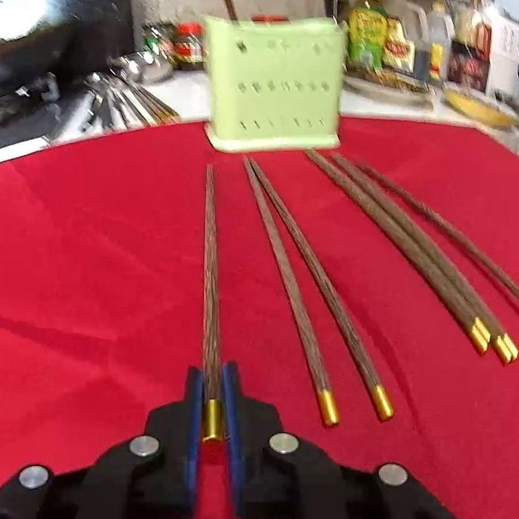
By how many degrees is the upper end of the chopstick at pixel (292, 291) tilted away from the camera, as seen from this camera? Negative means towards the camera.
50

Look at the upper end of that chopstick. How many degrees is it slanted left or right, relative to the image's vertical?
18° left

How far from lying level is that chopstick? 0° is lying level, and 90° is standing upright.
1°

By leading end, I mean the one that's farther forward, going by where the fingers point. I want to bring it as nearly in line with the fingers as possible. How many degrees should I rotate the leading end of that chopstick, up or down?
turn it 31° down

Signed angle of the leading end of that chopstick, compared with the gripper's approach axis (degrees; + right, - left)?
-5

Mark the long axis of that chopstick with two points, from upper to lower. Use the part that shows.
(244, 159) and (332, 425)

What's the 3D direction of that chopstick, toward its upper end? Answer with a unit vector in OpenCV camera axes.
[-0.18, -0.65, 0.74]

